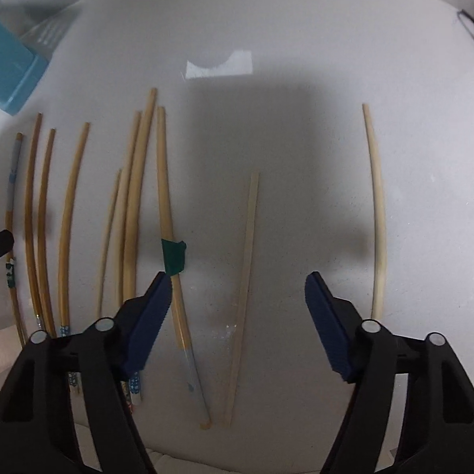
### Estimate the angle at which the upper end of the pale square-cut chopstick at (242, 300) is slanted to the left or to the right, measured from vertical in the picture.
6 degrees right

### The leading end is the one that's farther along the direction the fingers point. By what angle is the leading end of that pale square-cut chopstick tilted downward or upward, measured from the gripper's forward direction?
72 degrees up

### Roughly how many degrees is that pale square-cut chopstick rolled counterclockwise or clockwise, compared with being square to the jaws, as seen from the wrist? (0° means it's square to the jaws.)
6 degrees CW

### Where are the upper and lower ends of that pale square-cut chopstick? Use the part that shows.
(255, 172) and (227, 426)

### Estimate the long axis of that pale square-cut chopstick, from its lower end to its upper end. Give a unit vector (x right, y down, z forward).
(0.10, -0.99, -0.03)

